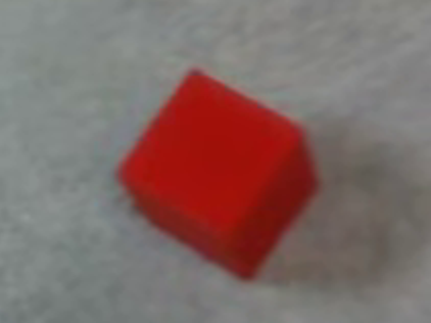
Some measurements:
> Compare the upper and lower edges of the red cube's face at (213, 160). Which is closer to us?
The lower edge
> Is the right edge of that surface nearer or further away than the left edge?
Nearer
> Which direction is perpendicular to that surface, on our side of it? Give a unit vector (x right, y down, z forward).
x=-0.24, y=-0.40, z=-0.89
